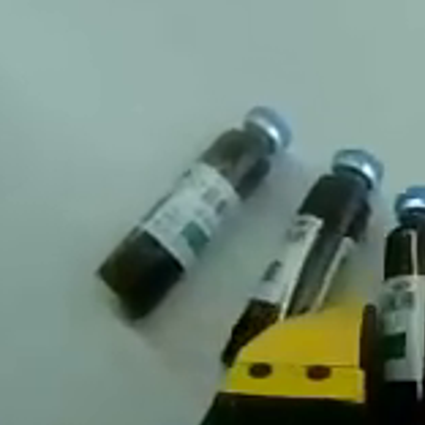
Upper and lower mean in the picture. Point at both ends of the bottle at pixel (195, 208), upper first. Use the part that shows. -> (279, 115) and (114, 301)
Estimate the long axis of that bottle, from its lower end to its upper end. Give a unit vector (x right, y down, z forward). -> (0.64, -0.73, 0.24)
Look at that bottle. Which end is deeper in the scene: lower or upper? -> upper
